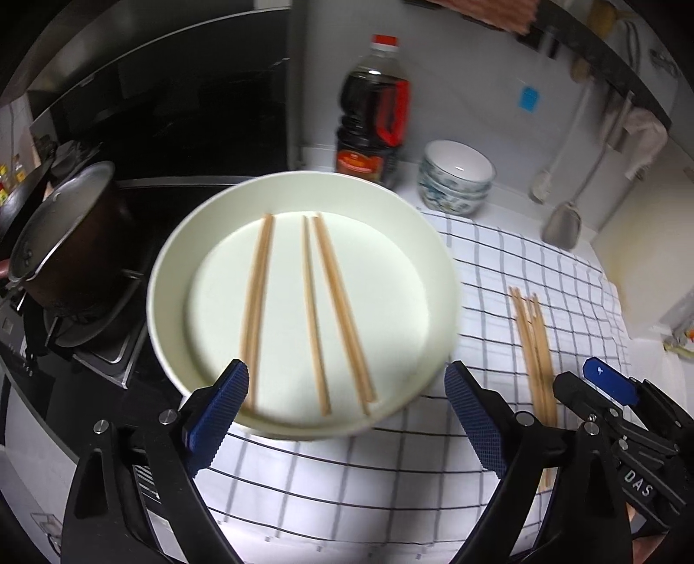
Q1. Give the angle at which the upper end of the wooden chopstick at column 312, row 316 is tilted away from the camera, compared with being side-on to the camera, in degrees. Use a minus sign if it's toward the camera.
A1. 32

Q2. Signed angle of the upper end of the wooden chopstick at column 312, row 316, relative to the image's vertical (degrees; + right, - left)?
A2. -6

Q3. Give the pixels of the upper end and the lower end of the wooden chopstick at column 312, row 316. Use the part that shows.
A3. column 303, row 215 and column 325, row 416

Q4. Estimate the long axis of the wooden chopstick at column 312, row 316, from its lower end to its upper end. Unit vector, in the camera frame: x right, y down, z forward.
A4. (-0.16, -0.82, 0.55)

